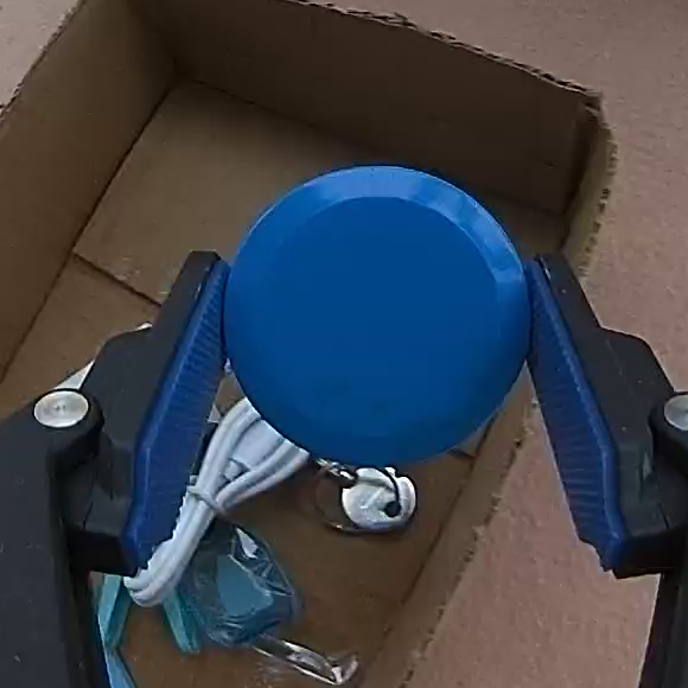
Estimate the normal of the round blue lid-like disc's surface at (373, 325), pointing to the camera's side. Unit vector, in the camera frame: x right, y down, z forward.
[-0.08, 0.11, -0.99]
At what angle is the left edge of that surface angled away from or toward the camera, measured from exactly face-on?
Away from the camera by 2 degrees.
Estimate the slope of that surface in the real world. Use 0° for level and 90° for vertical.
18 degrees.
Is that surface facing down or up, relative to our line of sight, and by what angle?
Down by 5 degrees.
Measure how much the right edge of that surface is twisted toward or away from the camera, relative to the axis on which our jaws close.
Toward the camera by 2 degrees.
